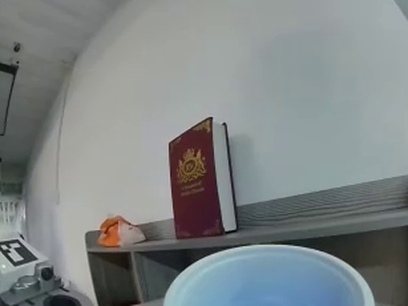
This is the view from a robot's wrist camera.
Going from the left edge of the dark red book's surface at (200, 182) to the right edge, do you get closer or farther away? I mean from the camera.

Closer

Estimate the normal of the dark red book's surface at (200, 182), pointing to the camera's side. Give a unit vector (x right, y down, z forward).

x=-0.78, y=-0.17, z=-0.61

